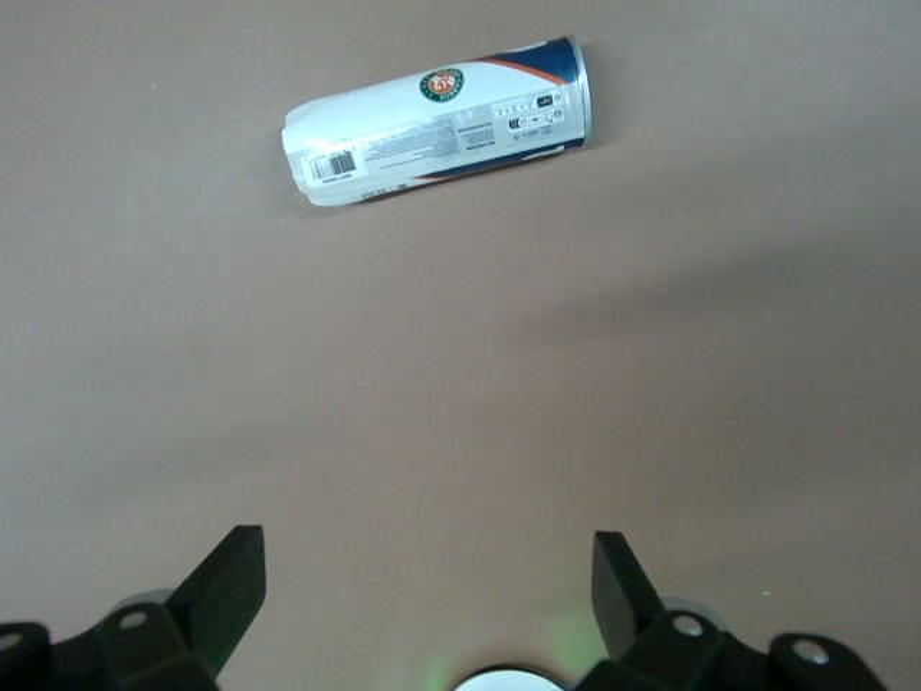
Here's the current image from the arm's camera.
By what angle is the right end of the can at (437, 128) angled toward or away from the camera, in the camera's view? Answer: 4° toward
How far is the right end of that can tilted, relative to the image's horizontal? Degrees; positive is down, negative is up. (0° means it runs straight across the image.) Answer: -15
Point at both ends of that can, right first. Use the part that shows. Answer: (588, 87) and (289, 168)
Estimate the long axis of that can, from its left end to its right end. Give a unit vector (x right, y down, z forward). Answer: x=0.97, y=-0.22, z=-0.12
